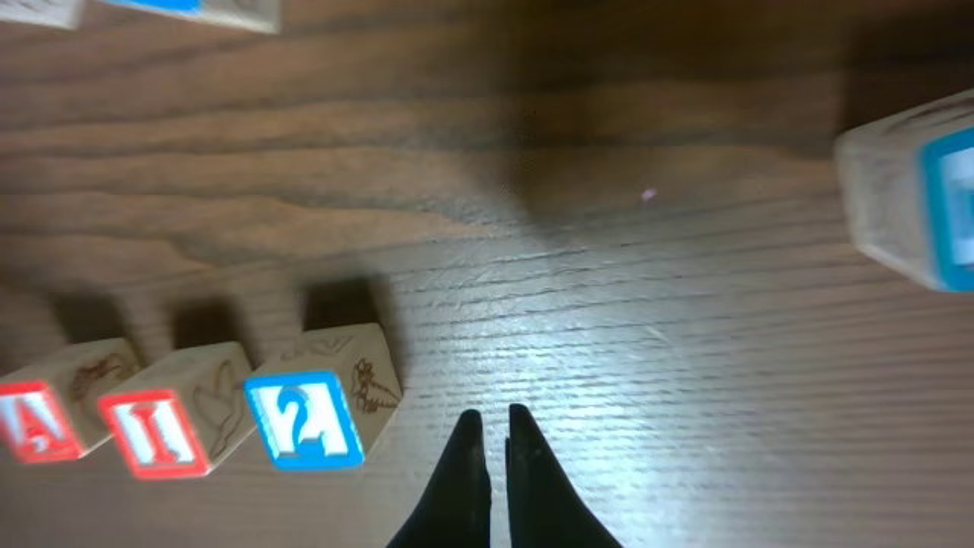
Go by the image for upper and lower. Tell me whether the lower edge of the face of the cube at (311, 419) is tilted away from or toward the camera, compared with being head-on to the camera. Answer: away
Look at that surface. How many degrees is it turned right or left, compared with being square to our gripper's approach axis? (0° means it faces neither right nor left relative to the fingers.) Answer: left by 11°
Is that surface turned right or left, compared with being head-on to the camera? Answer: left
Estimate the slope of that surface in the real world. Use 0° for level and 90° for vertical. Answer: 0°
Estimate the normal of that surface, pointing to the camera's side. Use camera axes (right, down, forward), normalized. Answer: [-0.19, 0.31, -0.93]
